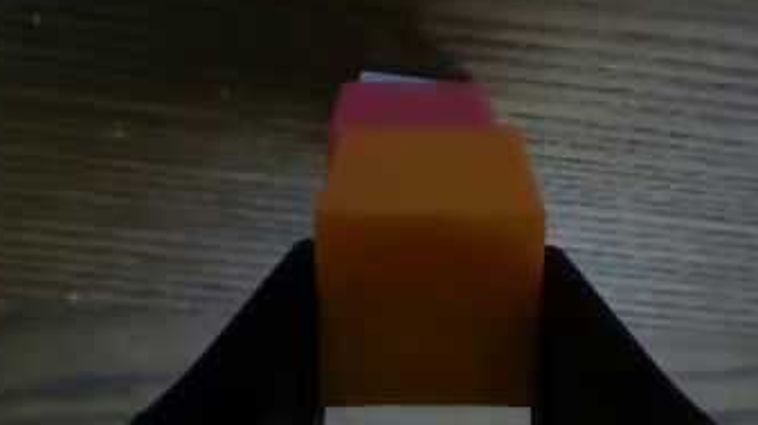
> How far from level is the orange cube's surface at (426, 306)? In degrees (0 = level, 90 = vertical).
6°.
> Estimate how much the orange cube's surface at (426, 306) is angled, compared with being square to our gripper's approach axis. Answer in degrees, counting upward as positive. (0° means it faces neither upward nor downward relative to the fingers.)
22
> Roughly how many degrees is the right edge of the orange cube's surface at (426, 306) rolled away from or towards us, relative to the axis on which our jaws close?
4° away from us.
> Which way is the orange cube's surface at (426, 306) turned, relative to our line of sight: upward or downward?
Downward.
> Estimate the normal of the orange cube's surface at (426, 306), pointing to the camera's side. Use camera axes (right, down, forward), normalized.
[-0.05, 0.34, -0.94]
